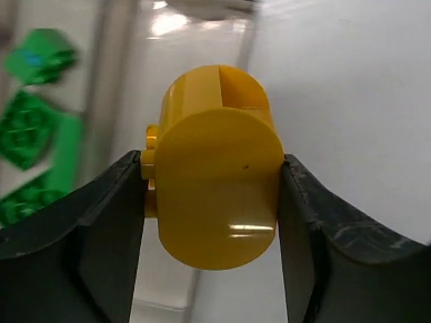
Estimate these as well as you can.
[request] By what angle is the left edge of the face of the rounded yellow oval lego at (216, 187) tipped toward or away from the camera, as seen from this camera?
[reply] 2 degrees toward the camera.
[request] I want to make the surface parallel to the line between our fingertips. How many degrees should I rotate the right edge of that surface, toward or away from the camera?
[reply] Turn it 4 degrees toward the camera.
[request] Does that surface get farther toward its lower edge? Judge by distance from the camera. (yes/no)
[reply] Yes.
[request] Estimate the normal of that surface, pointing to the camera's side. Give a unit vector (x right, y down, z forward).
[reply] [0.03, 0.51, -0.86]
